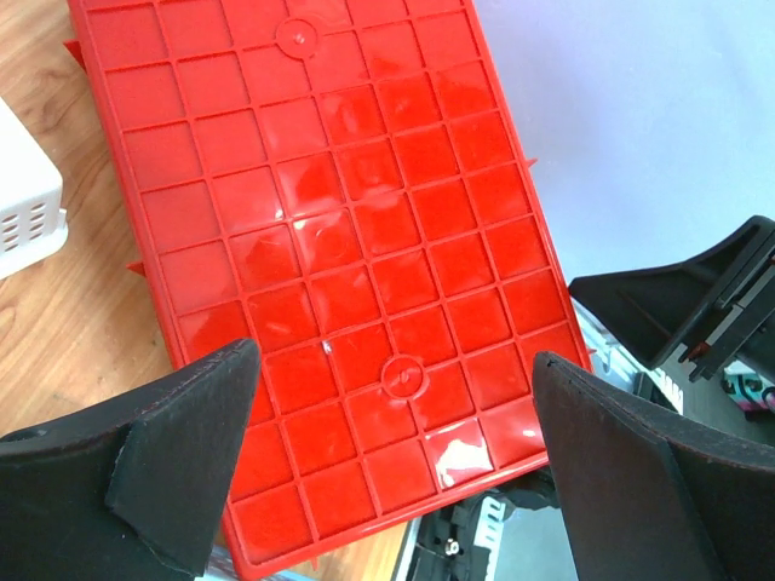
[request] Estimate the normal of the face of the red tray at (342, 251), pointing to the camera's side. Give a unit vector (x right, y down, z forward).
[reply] x=0.18, y=-0.10, z=-0.98
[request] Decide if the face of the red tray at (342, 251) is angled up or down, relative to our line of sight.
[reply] Up
